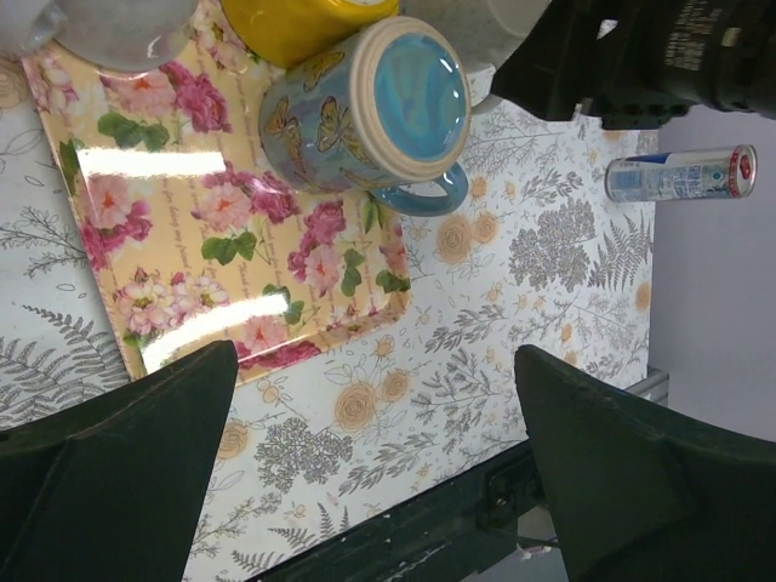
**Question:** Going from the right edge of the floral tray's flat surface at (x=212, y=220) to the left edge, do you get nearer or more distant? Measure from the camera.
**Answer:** nearer

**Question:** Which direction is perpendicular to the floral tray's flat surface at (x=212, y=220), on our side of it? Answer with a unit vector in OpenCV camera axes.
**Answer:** [0.58, 0.12, -0.80]

